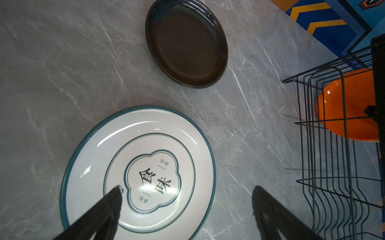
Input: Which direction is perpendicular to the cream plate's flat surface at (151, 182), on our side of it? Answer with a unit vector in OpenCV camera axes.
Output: [0.39, -0.08, -0.92]
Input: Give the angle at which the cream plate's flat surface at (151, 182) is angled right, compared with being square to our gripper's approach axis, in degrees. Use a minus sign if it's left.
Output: 24
